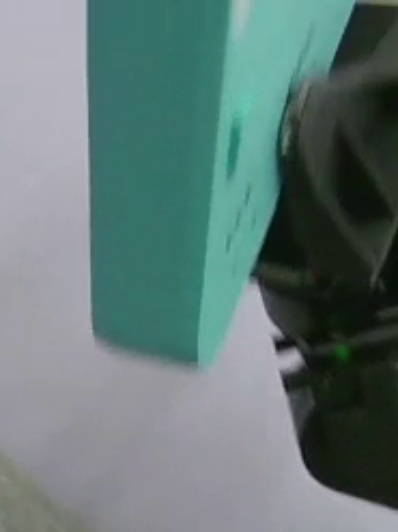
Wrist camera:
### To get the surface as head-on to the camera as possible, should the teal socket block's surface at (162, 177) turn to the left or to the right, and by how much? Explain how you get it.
Normal (right, down, forward): x=-0.31, y=0.49, z=-0.82
Result: Turn it 22 degrees right

